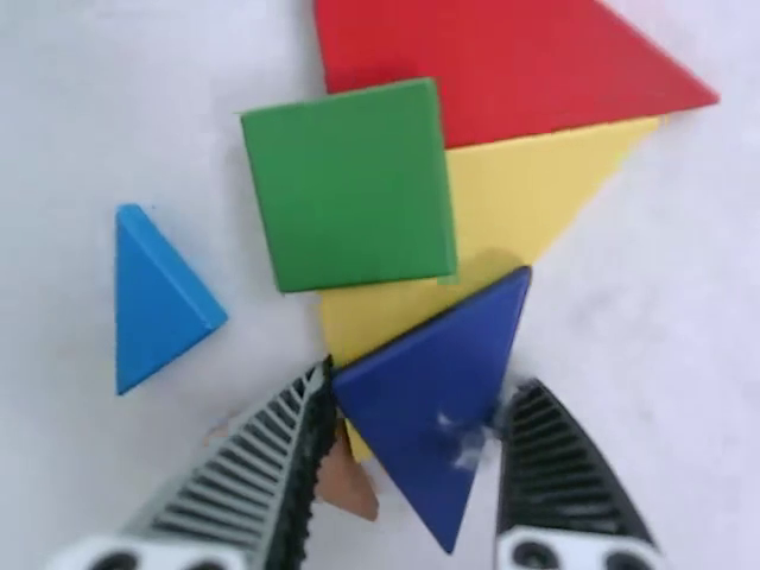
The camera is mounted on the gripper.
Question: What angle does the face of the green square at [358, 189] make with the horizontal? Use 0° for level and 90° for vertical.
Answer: 2°

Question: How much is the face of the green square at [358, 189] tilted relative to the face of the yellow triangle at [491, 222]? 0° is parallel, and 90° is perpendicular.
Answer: 2°

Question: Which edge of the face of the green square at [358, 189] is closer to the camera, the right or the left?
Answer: right

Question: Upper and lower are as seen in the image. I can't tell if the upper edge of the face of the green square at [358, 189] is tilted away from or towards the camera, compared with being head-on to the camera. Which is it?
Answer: towards

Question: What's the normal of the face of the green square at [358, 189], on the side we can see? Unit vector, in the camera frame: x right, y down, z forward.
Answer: [-0.14, 0.33, -0.93]

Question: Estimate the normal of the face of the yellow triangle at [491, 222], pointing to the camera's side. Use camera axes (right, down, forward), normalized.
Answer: [-0.12, 0.36, -0.93]

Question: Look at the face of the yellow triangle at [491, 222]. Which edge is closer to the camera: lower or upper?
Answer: upper

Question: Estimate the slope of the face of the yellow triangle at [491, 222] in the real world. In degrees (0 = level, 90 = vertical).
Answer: 4°

